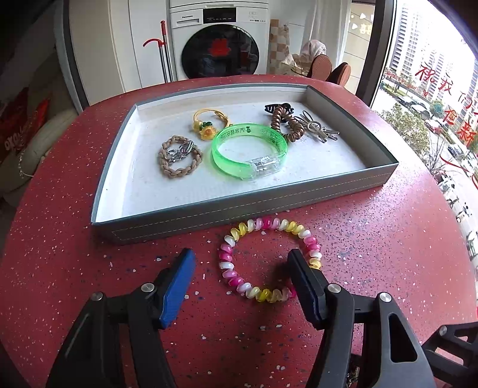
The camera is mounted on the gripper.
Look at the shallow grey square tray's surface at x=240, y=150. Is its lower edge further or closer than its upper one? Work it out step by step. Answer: Normal (right, down, forward): [0.00, -0.61, -0.79]
Result: Closer
